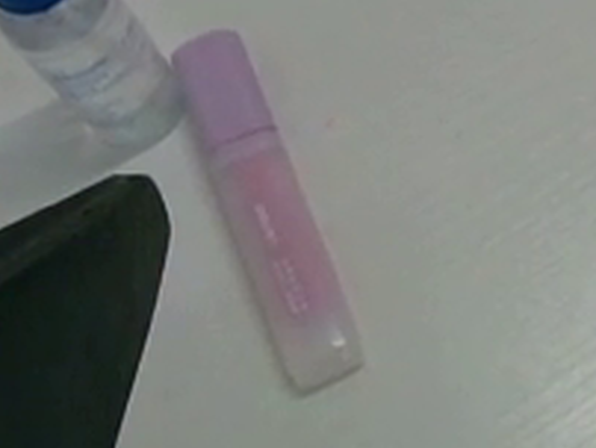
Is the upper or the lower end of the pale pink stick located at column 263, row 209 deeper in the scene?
upper
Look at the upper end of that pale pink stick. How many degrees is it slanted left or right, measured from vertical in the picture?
23 degrees left
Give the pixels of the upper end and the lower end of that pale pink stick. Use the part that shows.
column 192, row 38 and column 336, row 382
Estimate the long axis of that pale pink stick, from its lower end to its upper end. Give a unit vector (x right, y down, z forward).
(-0.38, -0.88, 0.29)
